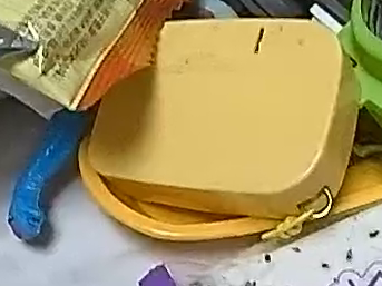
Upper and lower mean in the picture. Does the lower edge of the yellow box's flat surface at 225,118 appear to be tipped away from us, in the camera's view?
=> no
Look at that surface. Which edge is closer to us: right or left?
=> right
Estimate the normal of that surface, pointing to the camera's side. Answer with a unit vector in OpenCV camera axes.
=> x=-0.43, y=-0.38, z=-0.82
